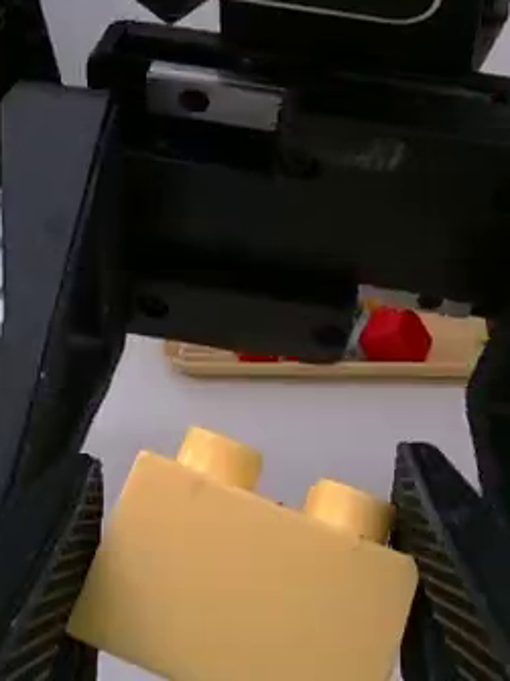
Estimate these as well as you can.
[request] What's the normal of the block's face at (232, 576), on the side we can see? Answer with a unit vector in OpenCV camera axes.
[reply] x=-0.02, y=-0.12, z=-0.99
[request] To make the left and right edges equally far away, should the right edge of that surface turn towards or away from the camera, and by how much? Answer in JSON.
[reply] {"turn": "away", "degrees": 3}
